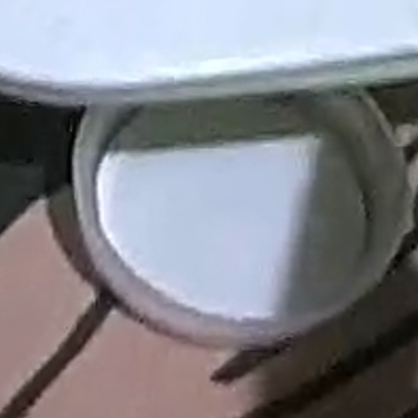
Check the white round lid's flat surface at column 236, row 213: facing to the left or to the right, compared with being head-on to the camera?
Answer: To the right.
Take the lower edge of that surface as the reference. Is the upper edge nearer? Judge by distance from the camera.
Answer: No.
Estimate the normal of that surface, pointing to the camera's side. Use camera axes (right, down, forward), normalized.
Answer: x=0.20, y=-0.42, z=-0.88
